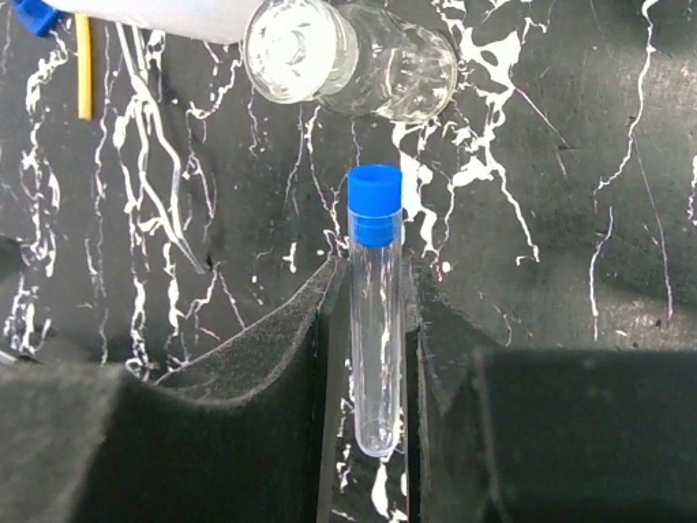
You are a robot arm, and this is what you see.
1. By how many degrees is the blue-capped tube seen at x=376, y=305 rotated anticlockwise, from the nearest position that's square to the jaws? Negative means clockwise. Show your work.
Ends: upper x=373, y=164; lower x=380, y=456
Axis, lower to upper (right, down, forward): x=-0.04, y=-0.88, z=-0.47
Fingers: x=0.04, y=-0.83, z=0.56
Result: 0
